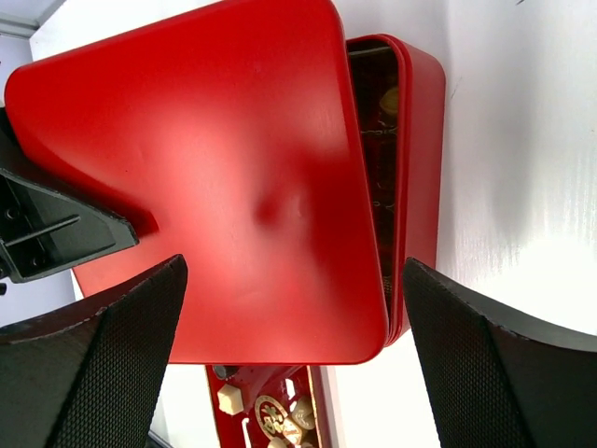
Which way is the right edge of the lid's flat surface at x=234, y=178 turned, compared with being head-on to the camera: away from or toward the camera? Toward.
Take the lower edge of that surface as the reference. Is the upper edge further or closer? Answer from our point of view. Closer.
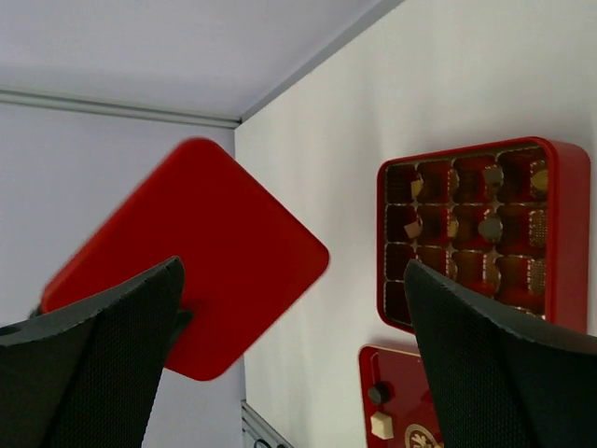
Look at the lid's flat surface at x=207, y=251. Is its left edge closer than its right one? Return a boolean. True
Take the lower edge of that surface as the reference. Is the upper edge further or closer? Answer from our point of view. Closer.
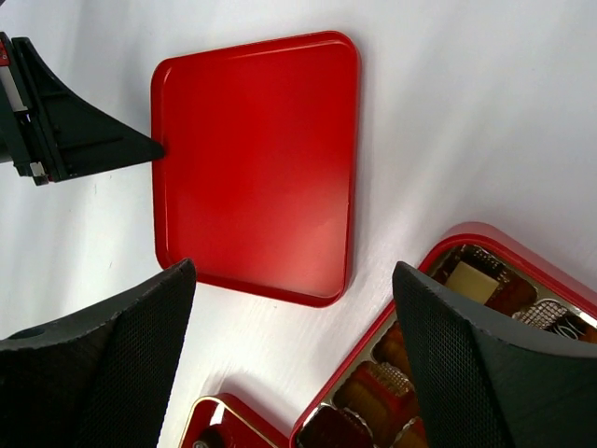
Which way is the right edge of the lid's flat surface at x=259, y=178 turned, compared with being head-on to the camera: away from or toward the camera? Toward.
